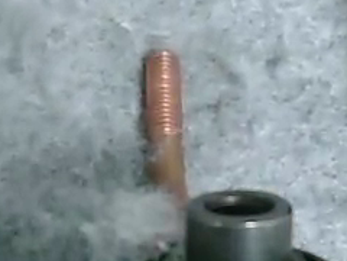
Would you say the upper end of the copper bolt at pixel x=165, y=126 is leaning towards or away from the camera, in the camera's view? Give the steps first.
Ends: upper x=159, y=49; lower x=170, y=203
Axis, lower to upper (right, down, forward): (-0.07, -0.92, 0.39)
Result: Away.
